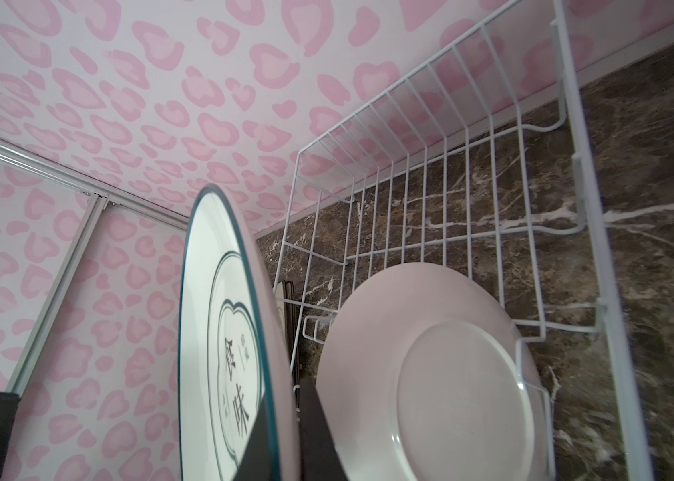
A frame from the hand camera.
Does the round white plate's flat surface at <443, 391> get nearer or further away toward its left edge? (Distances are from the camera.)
Nearer.
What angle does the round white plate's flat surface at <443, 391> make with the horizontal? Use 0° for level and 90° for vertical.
68 deg.
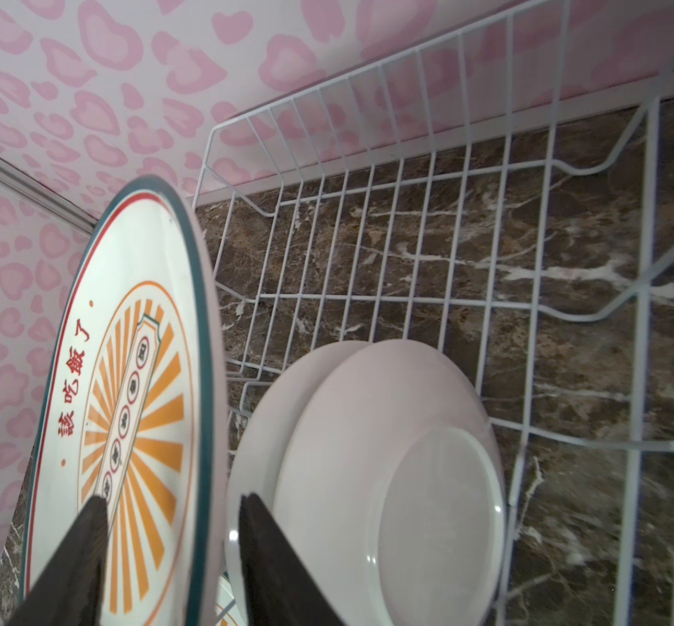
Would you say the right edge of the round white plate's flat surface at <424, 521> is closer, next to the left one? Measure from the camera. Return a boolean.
False
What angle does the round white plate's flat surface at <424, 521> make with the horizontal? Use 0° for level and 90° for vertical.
68 deg.
